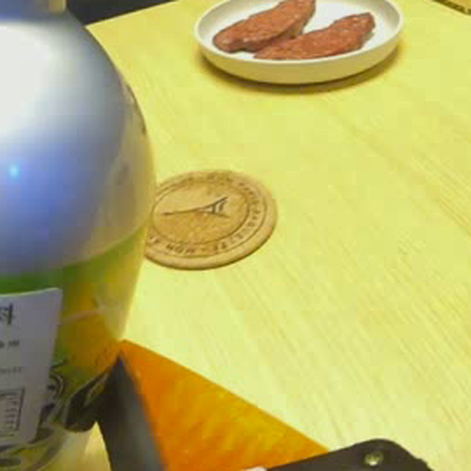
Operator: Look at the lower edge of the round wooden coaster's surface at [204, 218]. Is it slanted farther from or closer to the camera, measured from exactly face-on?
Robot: closer
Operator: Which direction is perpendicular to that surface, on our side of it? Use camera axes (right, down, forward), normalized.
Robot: x=-0.06, y=-0.70, z=-0.71
